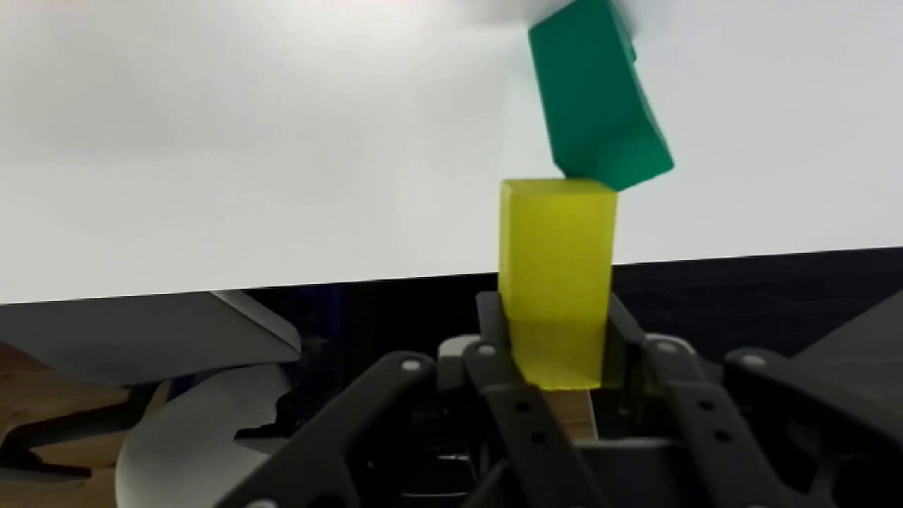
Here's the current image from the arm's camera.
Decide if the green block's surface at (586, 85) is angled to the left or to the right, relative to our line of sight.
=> To the left.
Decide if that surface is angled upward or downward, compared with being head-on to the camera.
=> Upward.
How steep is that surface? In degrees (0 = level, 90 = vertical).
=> 89°.
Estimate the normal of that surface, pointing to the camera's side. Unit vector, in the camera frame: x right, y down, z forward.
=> x=-0.48, y=-0.39, z=-0.78
